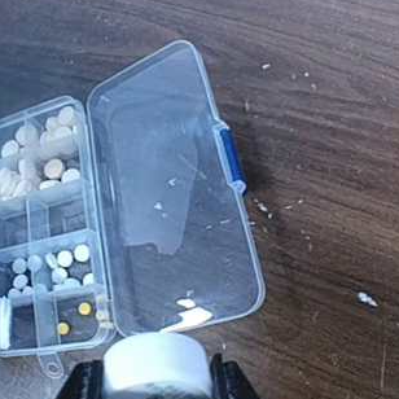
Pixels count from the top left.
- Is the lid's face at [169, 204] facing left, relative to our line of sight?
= yes
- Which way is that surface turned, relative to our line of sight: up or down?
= up
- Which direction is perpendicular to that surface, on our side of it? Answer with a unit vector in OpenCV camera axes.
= [-0.21, -0.30, -0.93]
